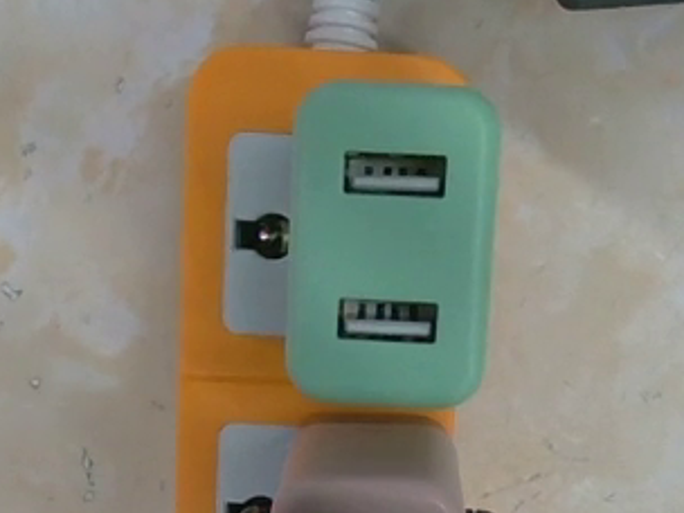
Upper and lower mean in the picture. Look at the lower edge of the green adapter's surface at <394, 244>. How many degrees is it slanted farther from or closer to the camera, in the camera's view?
0 deg.

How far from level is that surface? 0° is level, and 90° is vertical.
0 deg.

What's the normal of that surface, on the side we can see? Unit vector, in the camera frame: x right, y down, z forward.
[-0.04, 0.02, -1.00]

